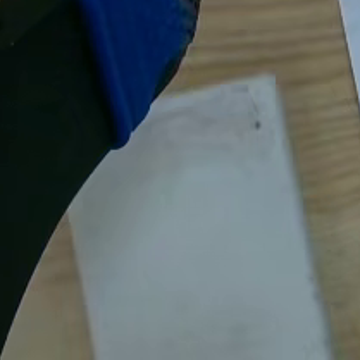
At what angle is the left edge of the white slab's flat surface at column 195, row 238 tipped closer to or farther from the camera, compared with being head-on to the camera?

farther by 7 deg

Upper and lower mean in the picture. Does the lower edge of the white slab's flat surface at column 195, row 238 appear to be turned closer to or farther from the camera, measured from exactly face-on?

farther

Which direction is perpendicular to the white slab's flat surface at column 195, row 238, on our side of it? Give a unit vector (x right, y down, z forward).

x=-0.14, y=0.19, z=-0.97

